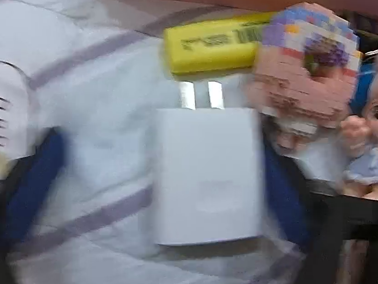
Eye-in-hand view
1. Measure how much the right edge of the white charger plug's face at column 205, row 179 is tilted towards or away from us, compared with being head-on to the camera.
Away by 9 degrees
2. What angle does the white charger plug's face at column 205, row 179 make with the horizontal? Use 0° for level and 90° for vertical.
3 degrees
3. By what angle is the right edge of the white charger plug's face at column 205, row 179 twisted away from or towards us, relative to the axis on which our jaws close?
Towards by 2 degrees
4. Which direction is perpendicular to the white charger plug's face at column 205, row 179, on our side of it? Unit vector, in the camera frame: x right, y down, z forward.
[0.10, -0.18, -0.98]
